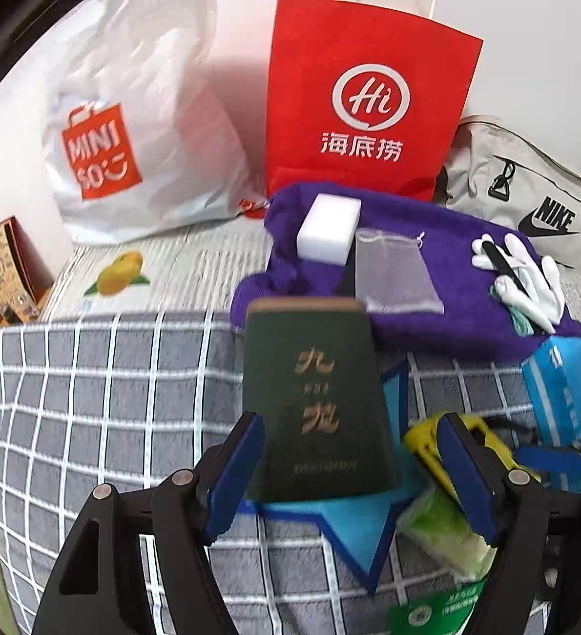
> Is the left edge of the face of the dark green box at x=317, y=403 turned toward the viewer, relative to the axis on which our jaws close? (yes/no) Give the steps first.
Normal (right, down, forward): [0.03, -0.61, -0.80]
Line between the fingertips: [0.98, 0.00, -0.19]
Result: Yes.
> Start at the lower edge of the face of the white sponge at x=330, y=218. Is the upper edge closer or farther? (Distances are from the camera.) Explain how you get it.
Normal (right, down, forward): [-0.05, -0.55, -0.84]
Result: Farther.
